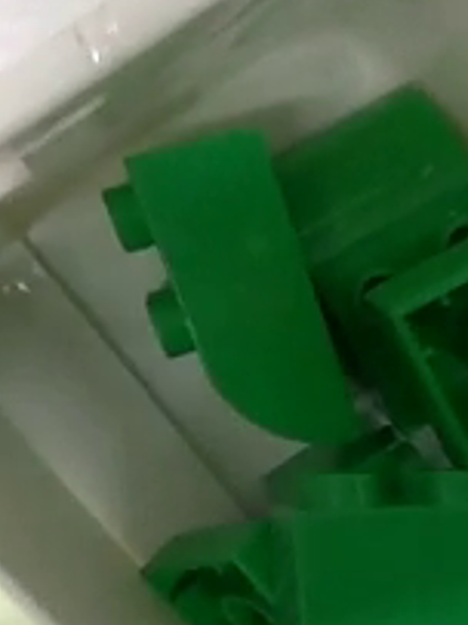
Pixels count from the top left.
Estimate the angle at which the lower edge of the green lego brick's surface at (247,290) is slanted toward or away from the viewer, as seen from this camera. 2° away from the viewer
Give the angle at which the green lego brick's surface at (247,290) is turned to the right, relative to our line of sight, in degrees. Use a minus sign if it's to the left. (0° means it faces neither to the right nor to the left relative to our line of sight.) 3
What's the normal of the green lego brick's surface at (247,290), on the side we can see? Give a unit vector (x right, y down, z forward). [0.05, 0.06, -1.00]
